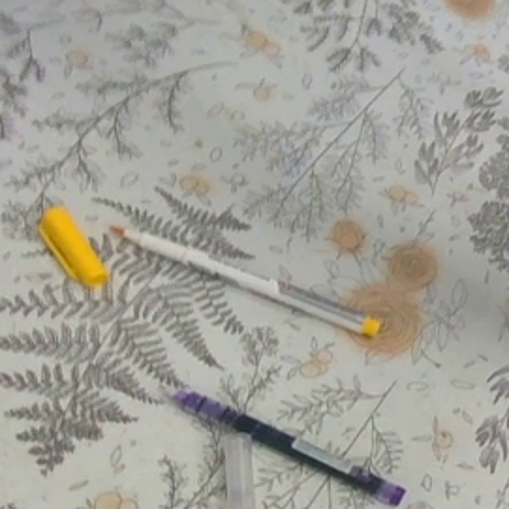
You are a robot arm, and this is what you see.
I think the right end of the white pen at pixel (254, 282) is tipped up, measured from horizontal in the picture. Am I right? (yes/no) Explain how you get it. Ends: right (379, 329); left (111, 228)
Result: No.
